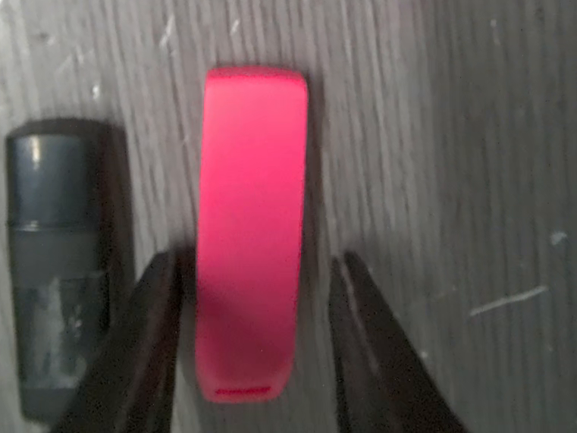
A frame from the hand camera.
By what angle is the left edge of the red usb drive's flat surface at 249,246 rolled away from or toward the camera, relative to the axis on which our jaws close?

Toward by 4 deg.

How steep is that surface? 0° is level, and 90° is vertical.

1 deg.

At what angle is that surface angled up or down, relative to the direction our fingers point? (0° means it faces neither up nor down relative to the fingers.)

Up by 20 deg.

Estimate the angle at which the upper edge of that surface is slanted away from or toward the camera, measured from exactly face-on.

Toward by 32 deg.

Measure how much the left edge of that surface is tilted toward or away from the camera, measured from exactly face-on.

Toward by 2 deg.

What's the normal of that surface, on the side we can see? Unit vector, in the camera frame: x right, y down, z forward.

x=0.10, y=0.49, z=-0.86

